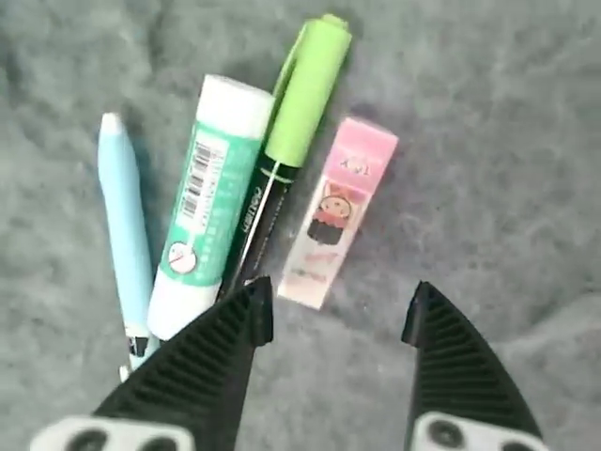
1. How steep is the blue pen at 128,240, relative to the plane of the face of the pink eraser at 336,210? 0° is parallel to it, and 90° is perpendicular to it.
1°
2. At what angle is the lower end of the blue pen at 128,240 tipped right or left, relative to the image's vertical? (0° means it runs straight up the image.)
6° right
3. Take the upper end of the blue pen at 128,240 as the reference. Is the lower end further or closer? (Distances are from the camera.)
further
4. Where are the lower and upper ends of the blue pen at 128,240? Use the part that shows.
142,367 and 113,113
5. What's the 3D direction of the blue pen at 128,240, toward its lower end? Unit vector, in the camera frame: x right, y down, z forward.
x=-0.03, y=0.94, z=0.33
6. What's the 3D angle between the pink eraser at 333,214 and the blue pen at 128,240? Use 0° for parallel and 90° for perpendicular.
17°
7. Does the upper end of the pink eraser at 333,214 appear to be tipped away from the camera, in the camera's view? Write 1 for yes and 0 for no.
0
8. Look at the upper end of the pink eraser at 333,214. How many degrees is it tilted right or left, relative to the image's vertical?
22° right
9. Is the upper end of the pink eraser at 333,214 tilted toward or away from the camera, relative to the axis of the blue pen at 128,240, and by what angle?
1° away
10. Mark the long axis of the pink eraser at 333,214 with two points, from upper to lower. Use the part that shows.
370,122 and 298,303
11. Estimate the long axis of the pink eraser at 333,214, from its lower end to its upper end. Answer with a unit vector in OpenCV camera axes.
x=0.33, y=-0.89, z=-0.33
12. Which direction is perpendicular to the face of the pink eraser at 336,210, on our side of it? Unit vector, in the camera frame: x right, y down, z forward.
x=-0.03, y=0.34, z=-0.94
